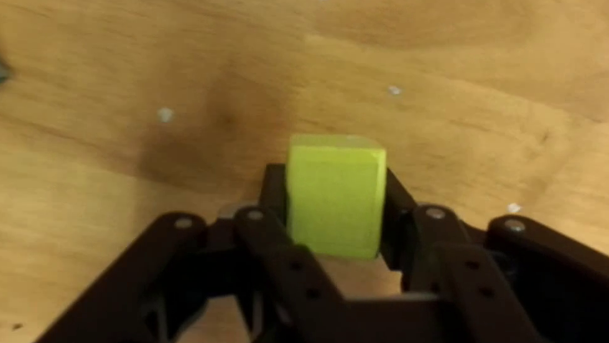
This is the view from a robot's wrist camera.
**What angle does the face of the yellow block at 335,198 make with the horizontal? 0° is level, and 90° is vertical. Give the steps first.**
Normal (right, down, forward): x=0.02, y=0.17, z=-0.99
Up: x=0.22, y=0.20, z=-0.96
Result: 12°

